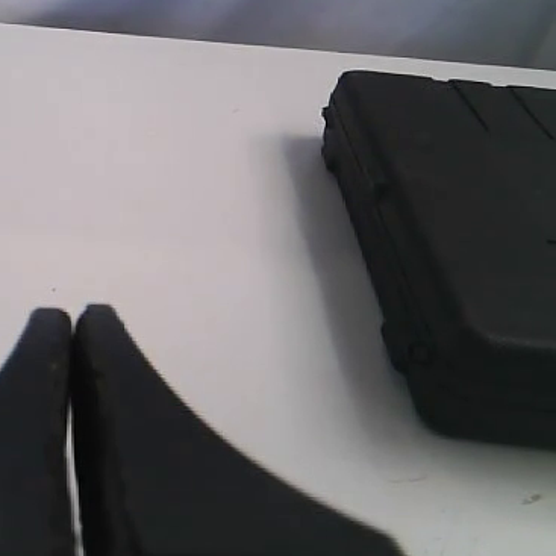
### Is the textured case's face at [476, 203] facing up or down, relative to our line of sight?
Up

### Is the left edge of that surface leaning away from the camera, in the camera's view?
No

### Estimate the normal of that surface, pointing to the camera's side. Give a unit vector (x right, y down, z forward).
(0.22, -0.76, -0.61)

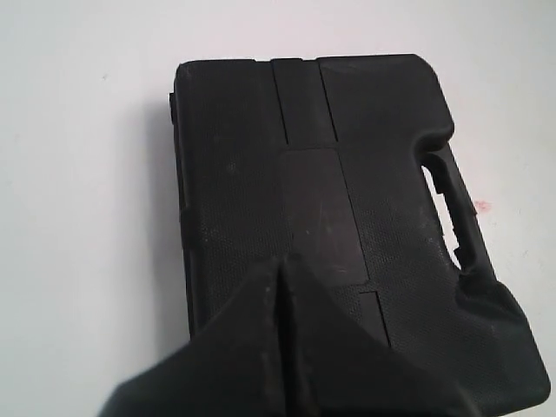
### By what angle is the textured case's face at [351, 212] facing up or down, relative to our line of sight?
22° up

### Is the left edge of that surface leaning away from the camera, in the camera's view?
No

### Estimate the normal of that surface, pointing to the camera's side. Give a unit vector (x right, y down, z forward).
(0.17, -0.36, -0.92)

